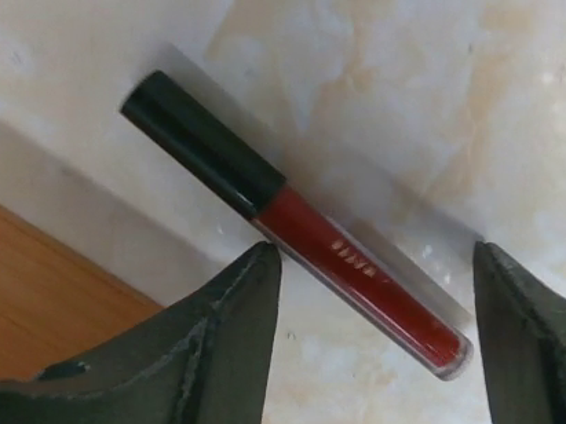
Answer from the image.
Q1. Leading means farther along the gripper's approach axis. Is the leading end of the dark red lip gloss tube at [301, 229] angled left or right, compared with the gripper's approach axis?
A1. left

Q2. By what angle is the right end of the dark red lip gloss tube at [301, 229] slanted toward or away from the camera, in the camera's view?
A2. 12° away from the camera

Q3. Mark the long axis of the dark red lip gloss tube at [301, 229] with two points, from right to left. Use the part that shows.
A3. [463, 368] and [136, 87]

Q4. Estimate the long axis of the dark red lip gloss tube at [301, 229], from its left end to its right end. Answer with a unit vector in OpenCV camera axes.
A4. [0.75, 0.65, 0.14]

